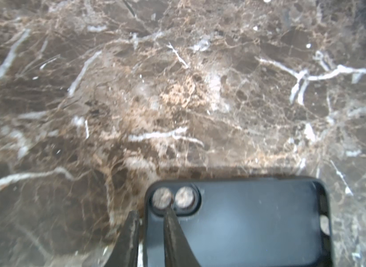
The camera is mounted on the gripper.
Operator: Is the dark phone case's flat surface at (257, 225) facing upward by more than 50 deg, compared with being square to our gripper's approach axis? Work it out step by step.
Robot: Normal (right, down, forward): x=0.30, y=-0.08, z=-0.95
Fingers: x=-0.20, y=-0.45, z=0.87
Result: No.
